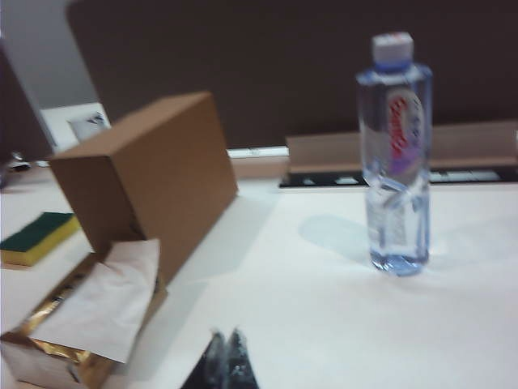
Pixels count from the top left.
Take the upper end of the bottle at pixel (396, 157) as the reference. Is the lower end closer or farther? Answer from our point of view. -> Farther
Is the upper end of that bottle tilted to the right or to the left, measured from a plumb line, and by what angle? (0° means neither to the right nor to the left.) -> Left by 2 deg
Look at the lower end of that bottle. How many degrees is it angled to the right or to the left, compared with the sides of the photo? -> Right by 3 deg
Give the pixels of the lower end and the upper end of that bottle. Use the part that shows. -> (402, 275) and (390, 33)
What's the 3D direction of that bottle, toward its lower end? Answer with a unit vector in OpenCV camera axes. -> (0.21, 0.87, 0.45)
